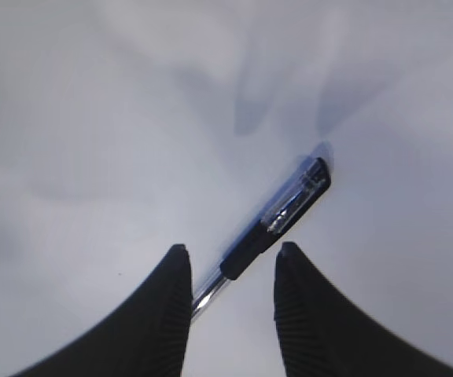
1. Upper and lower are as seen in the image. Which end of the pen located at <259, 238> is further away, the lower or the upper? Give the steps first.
Ends: lower <186, 314>; upper <329, 165>
Axis, upper to lower (right, down, forward): [-0.60, 0.70, 0.38]
Result: lower
